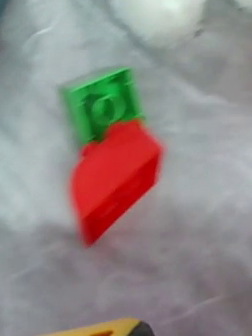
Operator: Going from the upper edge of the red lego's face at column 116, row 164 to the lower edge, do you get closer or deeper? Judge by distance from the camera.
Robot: closer
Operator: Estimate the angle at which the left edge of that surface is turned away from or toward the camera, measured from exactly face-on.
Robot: 1° away from the camera
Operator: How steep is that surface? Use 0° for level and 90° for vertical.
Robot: 2°
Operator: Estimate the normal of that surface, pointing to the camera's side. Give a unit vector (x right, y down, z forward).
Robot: x=0.00, y=-0.50, z=-0.87
